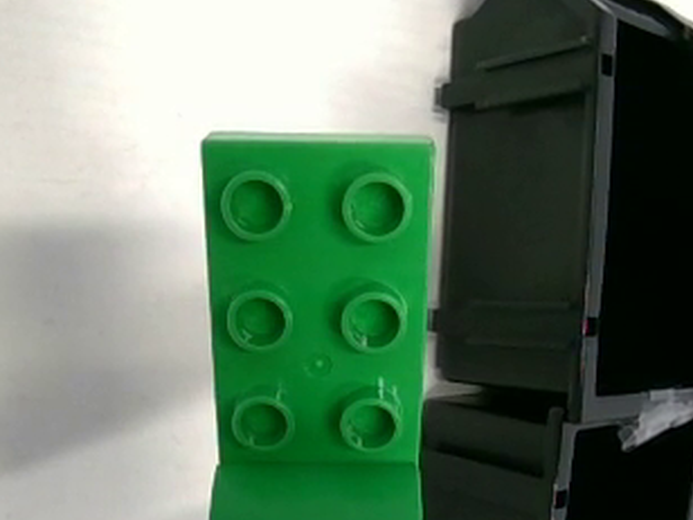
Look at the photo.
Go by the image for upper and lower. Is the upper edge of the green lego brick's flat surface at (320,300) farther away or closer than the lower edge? Closer
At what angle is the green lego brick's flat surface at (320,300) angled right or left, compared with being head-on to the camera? 1 deg right
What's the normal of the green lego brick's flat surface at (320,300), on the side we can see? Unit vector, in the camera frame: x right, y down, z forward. (0.05, 0.22, -0.97)
